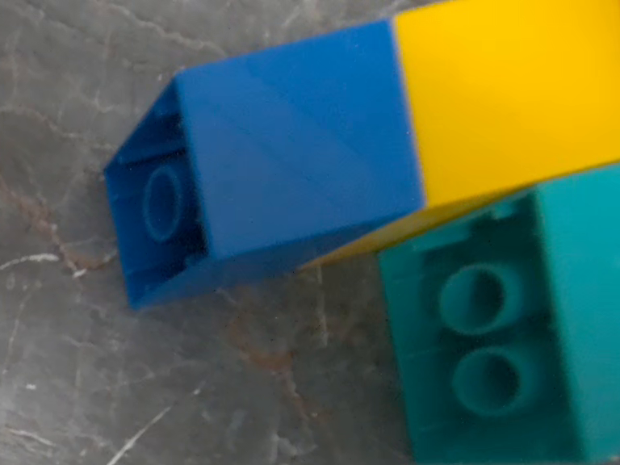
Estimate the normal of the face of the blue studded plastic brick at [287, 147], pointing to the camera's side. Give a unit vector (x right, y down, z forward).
(0.55, -0.33, -0.77)

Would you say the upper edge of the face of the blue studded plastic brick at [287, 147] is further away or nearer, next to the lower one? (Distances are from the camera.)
further away

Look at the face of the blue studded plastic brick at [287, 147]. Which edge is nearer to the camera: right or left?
left

